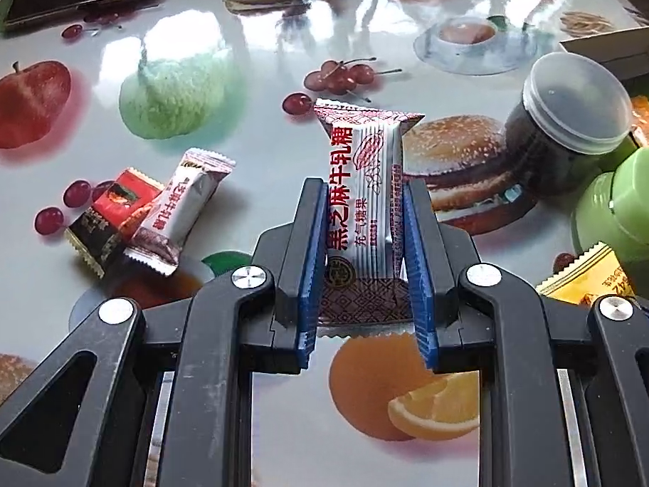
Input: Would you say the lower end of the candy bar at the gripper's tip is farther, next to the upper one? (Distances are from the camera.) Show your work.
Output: Ends: lower (365, 334); upper (369, 100)
Axis, upper to lower (right, down, forward): [-0.05, 0.98, -0.17]
Result: no
